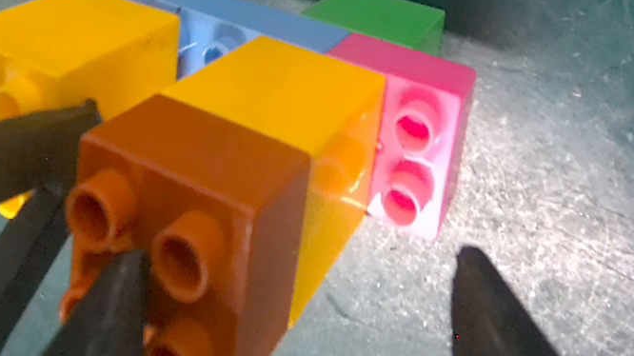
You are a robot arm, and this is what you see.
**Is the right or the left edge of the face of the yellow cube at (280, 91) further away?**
The right edge

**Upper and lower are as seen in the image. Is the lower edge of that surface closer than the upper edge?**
Yep

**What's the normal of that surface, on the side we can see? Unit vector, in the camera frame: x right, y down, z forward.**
x=0.15, y=-0.81, z=-0.56

